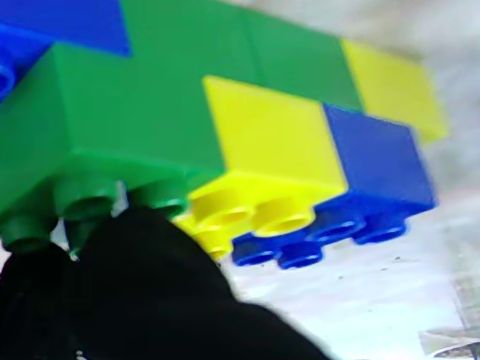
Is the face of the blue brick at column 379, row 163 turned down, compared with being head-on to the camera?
Nope
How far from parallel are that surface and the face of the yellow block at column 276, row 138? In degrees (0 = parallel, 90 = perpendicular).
1 degree
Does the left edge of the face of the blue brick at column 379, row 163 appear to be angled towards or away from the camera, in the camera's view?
Towards the camera
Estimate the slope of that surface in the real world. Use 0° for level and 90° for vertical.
89 degrees
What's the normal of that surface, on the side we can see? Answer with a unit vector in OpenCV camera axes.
x=0.77, y=-0.41, z=-0.50
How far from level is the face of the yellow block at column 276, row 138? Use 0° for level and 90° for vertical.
90 degrees
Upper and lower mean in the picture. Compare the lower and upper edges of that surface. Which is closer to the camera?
The lower edge
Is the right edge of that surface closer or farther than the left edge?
Farther
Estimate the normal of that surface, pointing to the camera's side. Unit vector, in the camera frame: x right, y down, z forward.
x=0.75, y=-0.42, z=-0.50
